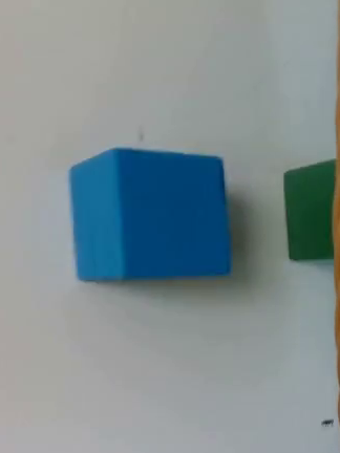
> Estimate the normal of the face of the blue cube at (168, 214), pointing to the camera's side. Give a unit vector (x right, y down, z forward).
[0.44, -0.12, -0.89]
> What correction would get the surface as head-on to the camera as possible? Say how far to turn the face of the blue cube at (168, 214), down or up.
turn it down by 9°
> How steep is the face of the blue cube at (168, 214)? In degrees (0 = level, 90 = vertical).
1°
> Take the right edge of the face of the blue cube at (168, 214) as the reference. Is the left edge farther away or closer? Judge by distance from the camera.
closer
